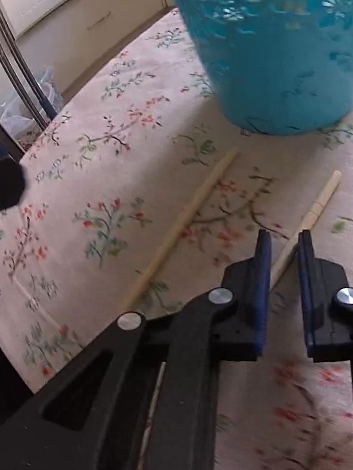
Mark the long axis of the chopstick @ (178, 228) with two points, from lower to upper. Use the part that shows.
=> (125, 310) and (235, 147)
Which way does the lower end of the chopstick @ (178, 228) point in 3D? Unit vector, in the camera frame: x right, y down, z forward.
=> x=-0.56, y=0.81, z=-0.16
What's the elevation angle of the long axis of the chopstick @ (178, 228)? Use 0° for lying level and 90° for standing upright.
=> 0°
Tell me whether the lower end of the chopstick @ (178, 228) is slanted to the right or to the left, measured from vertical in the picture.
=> left
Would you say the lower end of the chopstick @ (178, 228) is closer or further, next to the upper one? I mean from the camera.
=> closer
